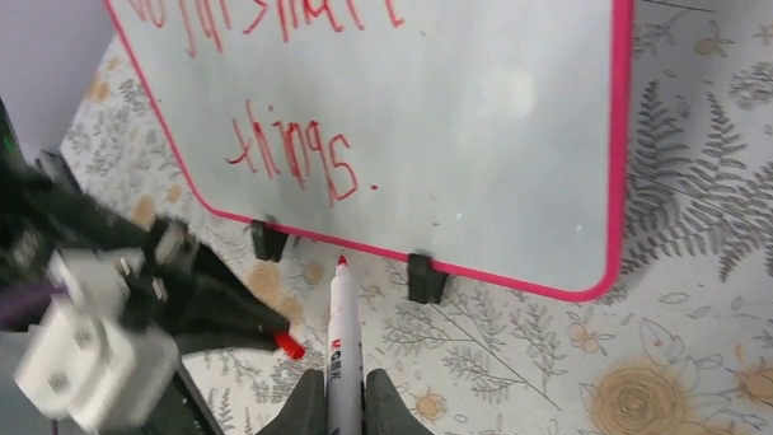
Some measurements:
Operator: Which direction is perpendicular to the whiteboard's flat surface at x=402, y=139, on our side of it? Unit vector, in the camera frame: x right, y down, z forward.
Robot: (-0.59, 0.50, -0.63)
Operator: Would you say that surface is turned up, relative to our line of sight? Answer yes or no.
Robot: No.
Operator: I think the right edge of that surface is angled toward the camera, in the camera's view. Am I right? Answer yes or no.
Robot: Yes.
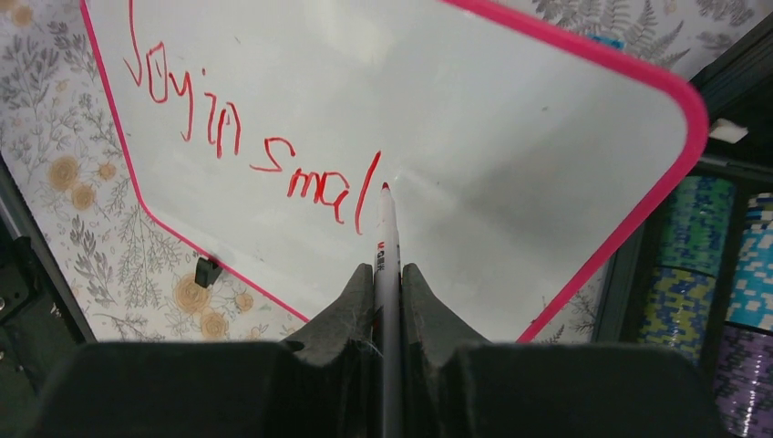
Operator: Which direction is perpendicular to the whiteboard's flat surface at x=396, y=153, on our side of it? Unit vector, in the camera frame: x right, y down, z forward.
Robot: (-0.47, 0.53, -0.71)
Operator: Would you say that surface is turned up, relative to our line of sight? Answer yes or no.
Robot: No.
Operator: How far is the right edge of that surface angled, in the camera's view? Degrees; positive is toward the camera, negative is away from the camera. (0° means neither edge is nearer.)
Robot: 30
